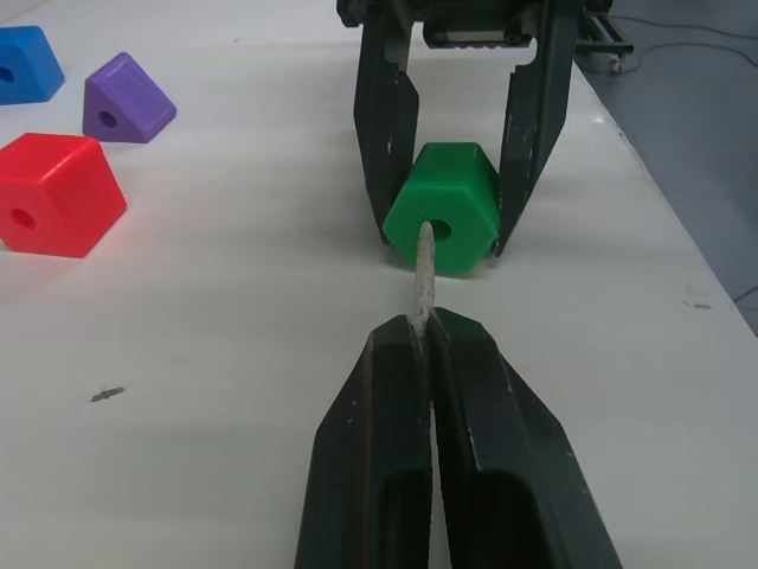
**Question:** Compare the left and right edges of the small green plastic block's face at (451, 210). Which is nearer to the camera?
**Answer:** right

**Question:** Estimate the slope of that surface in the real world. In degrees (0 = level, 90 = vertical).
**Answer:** 84 degrees

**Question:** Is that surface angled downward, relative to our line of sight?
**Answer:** yes

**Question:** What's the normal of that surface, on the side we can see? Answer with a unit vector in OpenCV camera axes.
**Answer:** [-0.28, 0.62, -0.74]

